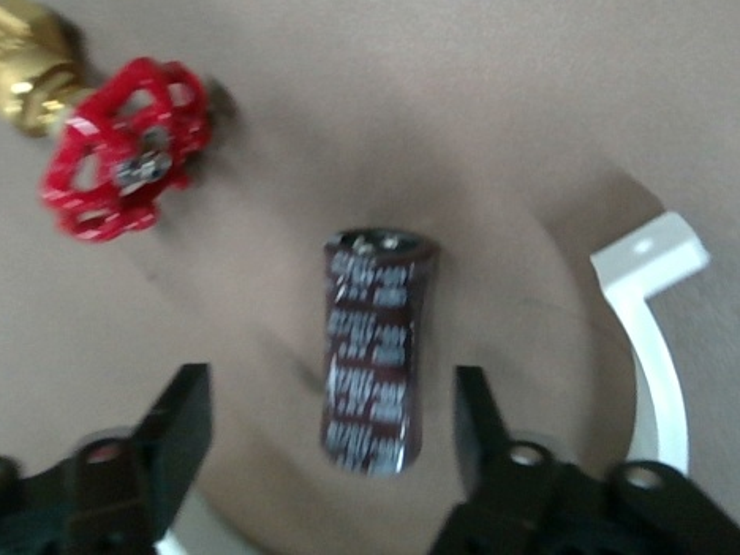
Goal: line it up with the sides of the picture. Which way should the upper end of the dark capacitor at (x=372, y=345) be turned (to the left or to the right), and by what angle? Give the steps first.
Ends: upper (x=375, y=228); lower (x=368, y=475)
Result: Turn it left by 2 degrees
